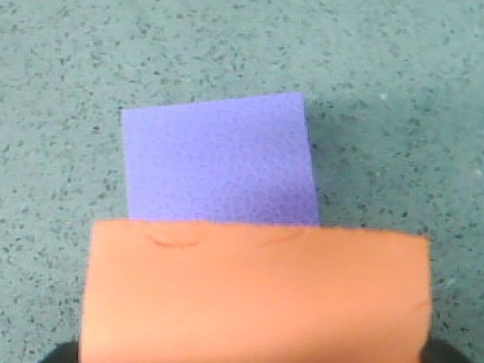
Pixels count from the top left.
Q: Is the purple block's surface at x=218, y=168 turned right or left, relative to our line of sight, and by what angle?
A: Left by 7 degrees
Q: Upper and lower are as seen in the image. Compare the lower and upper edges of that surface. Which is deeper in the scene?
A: Upper
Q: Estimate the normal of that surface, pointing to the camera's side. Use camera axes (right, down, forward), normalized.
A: [-0.08, -0.31, -0.95]
